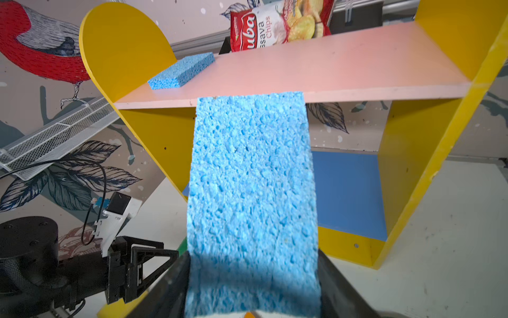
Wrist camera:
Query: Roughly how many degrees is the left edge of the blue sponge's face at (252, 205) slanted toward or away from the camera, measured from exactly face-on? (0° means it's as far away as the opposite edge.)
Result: away from the camera by 5 degrees
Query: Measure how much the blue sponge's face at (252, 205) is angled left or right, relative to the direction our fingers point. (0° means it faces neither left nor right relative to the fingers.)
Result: left by 7 degrees
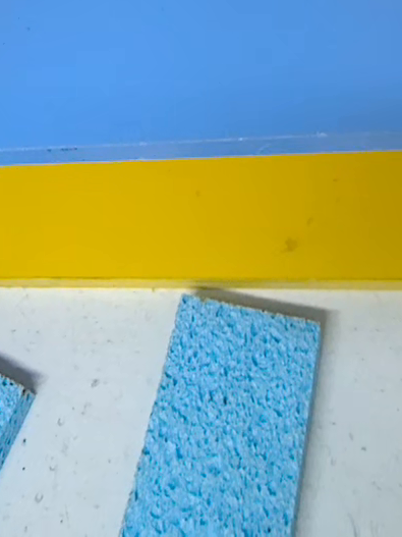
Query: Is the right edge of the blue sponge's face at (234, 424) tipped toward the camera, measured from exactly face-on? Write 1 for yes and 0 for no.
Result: 1
